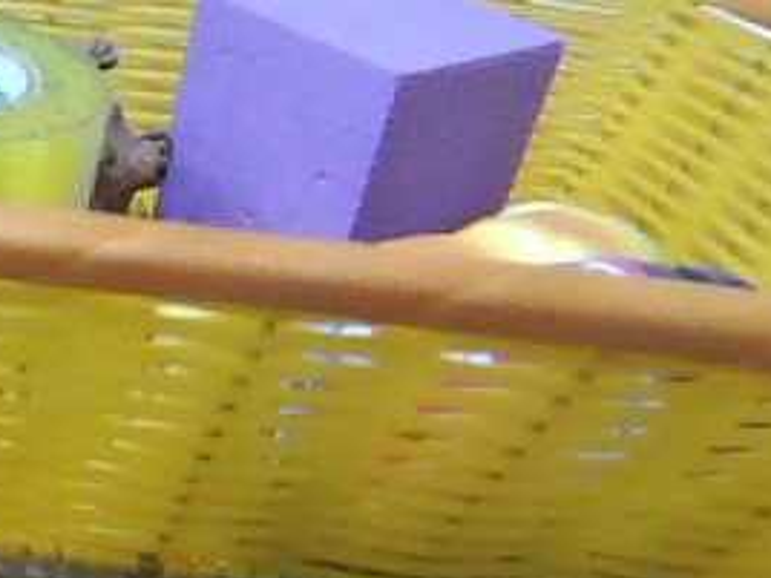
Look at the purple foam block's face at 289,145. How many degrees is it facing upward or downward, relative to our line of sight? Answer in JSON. {"direction": "down", "degrees": 8}
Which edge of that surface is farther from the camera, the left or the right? the left edge
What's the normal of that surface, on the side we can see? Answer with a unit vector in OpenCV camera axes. (-0.62, 0.16, -0.77)
